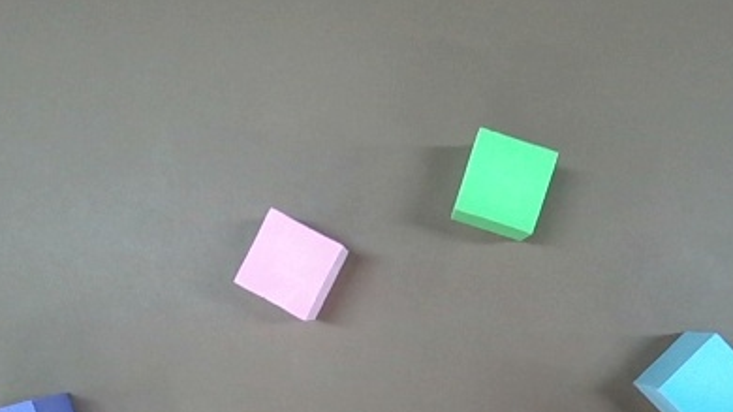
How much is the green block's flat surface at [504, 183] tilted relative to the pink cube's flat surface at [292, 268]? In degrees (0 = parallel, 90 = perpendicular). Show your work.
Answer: Normal (right, down, forward): [-0.05, -0.13, -0.99]
Other normal: [-0.05, -0.15, -0.99]
Result: 1°
